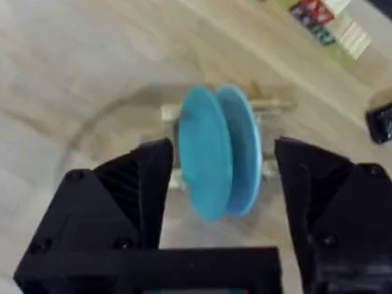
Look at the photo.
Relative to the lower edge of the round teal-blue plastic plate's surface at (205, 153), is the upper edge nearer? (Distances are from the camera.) Yes
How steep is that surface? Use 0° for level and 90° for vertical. 79°
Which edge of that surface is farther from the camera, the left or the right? Left
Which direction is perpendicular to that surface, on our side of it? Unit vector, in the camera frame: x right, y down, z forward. [-0.93, 0.10, -0.36]
